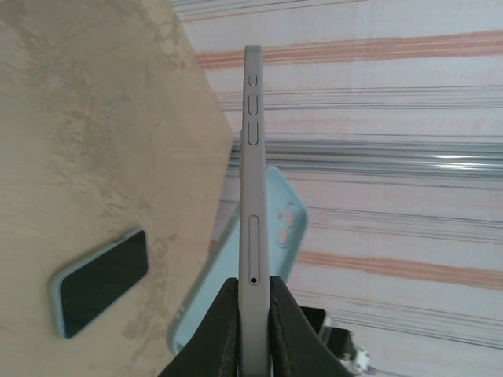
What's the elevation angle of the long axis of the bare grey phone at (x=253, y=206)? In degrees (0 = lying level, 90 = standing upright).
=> 11 deg
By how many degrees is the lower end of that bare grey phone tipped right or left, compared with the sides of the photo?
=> 0 deg
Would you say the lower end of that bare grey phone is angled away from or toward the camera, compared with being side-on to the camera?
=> Toward
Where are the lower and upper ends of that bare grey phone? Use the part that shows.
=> (x=253, y=376) and (x=253, y=45)
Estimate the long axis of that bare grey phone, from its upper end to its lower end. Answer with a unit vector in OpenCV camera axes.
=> x=0.00, y=0.86, z=-0.52
